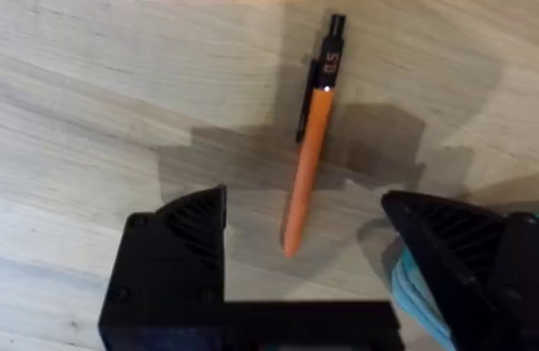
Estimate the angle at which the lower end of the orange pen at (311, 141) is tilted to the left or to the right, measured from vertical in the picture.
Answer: Left by 11°
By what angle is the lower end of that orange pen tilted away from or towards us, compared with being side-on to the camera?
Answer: Away by 24°
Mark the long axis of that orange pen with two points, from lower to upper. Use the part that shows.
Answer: (289, 256) and (335, 14)
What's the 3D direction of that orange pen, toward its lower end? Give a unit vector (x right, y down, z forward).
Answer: (-0.12, 0.87, 0.47)
